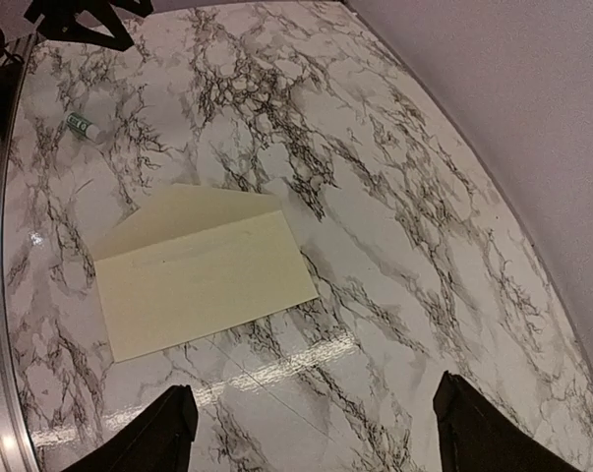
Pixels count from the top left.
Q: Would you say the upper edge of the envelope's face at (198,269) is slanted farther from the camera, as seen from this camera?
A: yep
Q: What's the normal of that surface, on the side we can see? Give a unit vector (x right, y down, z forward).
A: x=0.18, y=-0.45, z=-0.88
